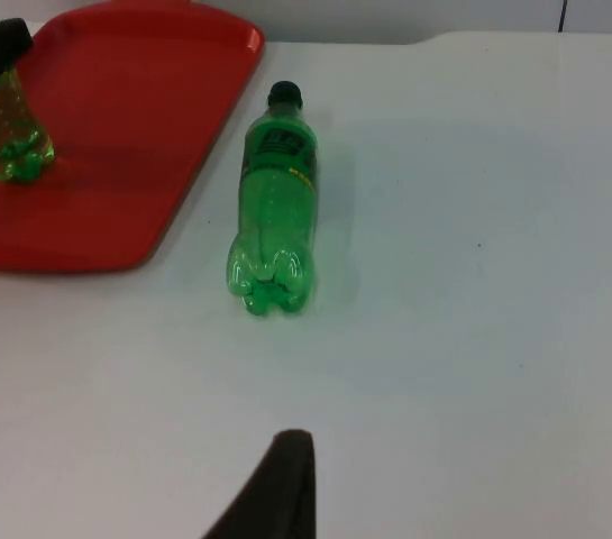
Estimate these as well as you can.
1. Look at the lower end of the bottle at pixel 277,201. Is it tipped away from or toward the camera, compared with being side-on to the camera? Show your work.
Ends: lower 267,315; upper 287,81
Axis, upper to lower (right, down, forward): x=-0.04, y=0.79, z=-0.61
Result: Toward
